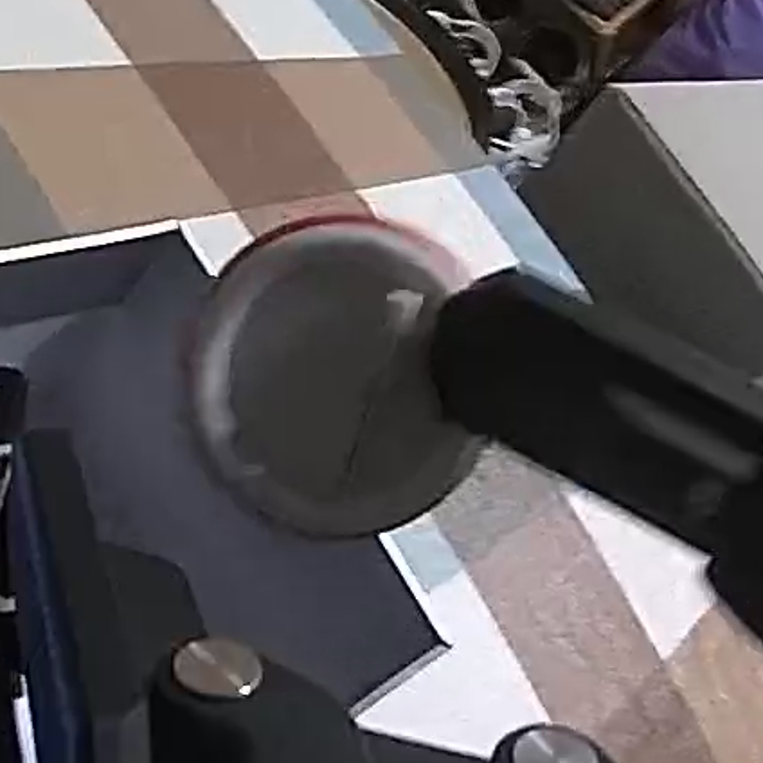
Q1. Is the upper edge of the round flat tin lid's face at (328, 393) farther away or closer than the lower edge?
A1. Closer

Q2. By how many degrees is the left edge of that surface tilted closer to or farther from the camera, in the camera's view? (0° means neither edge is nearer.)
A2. 5 deg farther

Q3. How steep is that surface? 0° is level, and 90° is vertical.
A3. 65 deg

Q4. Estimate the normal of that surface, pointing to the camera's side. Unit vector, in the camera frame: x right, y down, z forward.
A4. x=-0.04, y=0.23, z=-0.97

